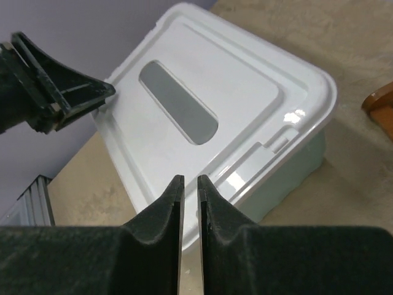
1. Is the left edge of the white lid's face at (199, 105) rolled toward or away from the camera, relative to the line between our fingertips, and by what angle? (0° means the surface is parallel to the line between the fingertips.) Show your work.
Normal (right, down, forward): x=-0.50, y=-0.40, z=-0.77
Line between the fingertips: x=1.00, y=0.00, z=0.01
Result: 30° away
